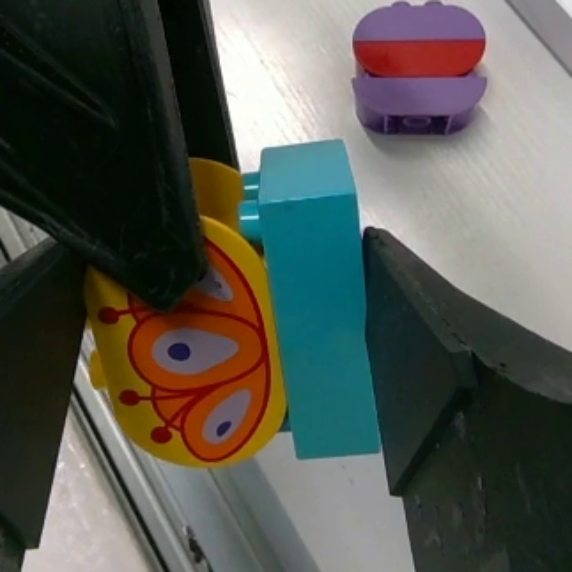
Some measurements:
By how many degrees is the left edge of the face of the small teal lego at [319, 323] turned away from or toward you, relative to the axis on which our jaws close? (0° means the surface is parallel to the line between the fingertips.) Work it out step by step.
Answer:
Normal (right, down, forward): (0.00, 0.41, -0.91)
Line between the fingertips: (1.00, 0.00, 0.04)
Result: away from me by 2 deg
